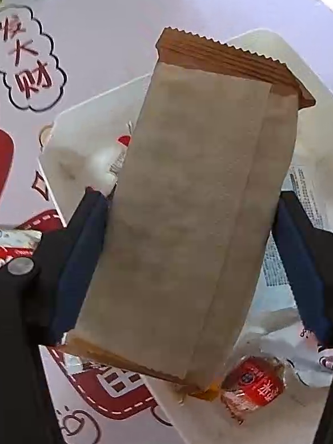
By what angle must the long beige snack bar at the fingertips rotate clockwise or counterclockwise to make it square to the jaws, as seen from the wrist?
Turn it counterclockwise by 16 deg.

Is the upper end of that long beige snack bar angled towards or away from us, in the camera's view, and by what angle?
Towards us by 4 deg.

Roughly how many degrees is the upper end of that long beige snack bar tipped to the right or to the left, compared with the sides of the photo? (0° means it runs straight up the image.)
To the right by 14 deg.

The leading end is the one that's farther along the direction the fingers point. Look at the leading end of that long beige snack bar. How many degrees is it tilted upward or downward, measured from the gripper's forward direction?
Upward by 61 deg.

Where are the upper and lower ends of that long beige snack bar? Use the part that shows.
(234, 44) and (148, 377)

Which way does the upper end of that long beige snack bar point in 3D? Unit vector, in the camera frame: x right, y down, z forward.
[0.25, -0.96, -0.09]

